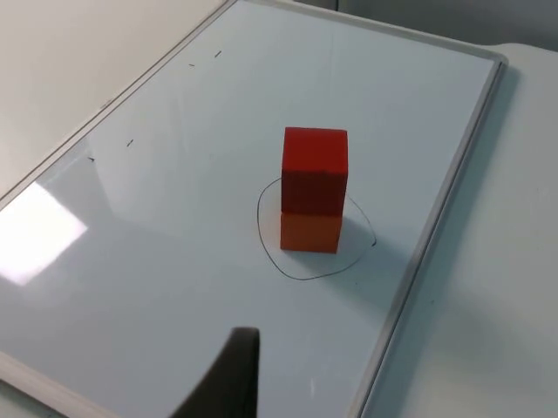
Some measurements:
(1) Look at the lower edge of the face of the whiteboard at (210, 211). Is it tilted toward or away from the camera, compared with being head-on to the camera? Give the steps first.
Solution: Normal (right, down, forward): (-0.01, -0.67, -0.74)
Result: Toward the camera
